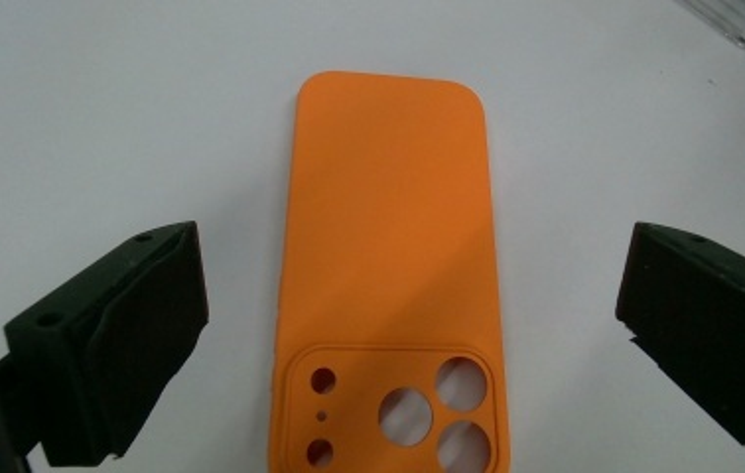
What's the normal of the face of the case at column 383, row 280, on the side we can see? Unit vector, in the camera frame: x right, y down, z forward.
(0.09, -0.33, -0.94)
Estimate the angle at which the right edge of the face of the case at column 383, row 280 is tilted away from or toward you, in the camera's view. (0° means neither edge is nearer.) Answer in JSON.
{"direction": "away", "degrees": 7}
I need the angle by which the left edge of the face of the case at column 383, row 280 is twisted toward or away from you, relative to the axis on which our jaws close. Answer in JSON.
{"direction": "toward", "degrees": 7}
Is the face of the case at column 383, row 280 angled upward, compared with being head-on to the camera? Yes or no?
Yes
